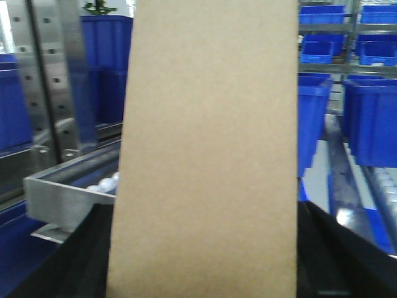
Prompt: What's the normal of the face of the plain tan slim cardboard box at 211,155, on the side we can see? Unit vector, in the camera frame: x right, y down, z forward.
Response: x=-0.05, y=-0.04, z=-1.00

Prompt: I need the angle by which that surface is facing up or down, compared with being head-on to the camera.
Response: up by 1 degree

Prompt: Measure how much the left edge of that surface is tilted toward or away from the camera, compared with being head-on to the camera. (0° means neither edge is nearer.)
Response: 0 degrees

